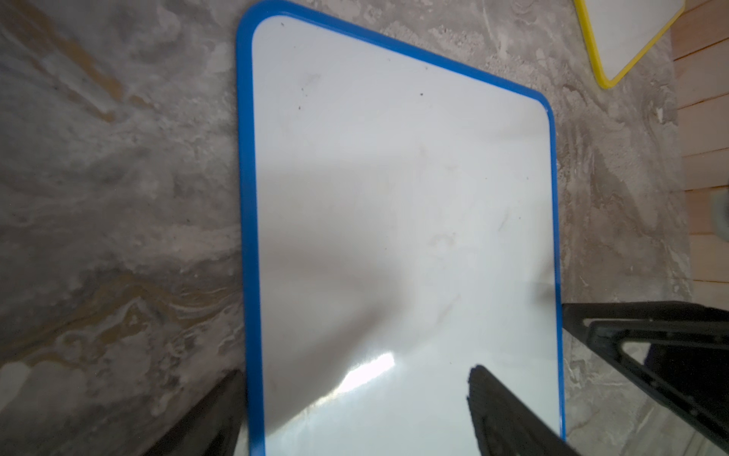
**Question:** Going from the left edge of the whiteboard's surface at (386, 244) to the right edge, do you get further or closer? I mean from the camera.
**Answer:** Further.

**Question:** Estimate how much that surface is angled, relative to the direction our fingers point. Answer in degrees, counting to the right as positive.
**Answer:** 29

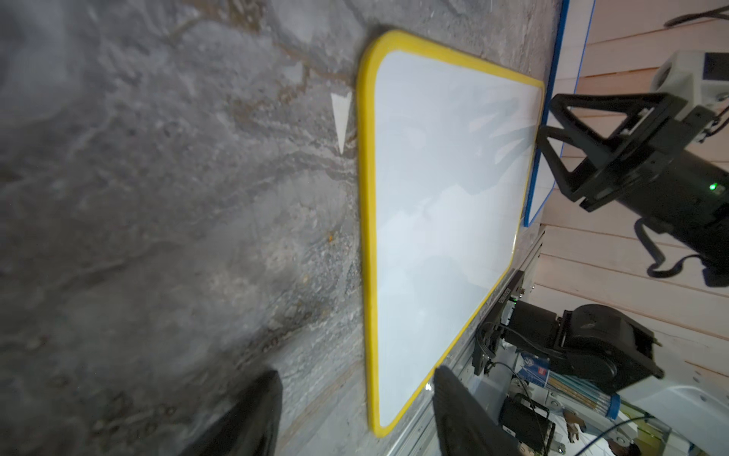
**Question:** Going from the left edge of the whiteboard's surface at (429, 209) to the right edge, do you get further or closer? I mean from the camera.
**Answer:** Further.

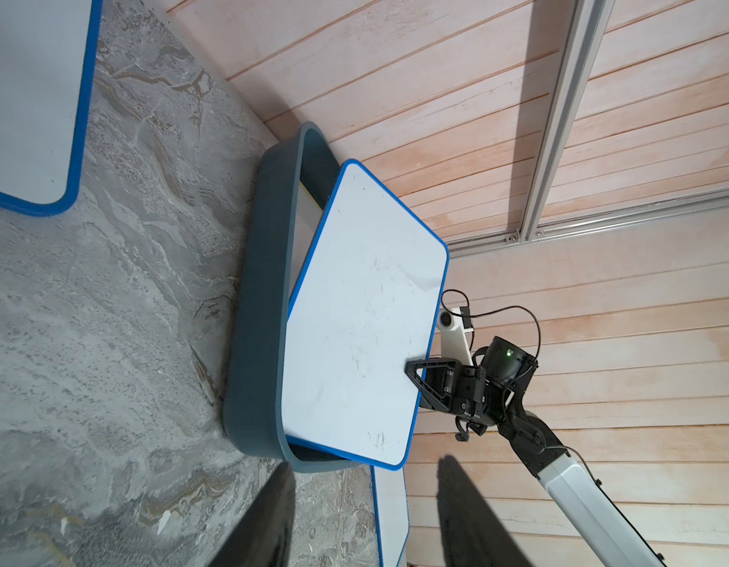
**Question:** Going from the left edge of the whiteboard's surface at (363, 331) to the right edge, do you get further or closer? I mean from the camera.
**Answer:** Further.

